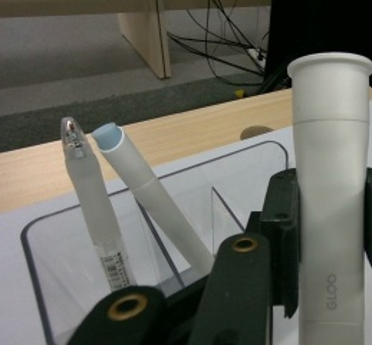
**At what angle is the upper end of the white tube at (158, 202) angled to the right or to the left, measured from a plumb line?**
22° left.

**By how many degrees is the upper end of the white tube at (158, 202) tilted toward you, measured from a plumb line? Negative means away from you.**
-21

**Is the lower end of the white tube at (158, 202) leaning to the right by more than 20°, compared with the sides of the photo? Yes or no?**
Yes.

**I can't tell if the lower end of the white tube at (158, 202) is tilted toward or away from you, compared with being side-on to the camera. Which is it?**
Away.

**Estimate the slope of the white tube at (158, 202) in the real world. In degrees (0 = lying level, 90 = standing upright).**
61°.

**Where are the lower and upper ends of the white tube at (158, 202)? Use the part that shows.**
(210, 271) and (100, 127)

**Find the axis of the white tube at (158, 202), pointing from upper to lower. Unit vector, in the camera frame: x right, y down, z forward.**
[0.47, 0.78, 0.42]

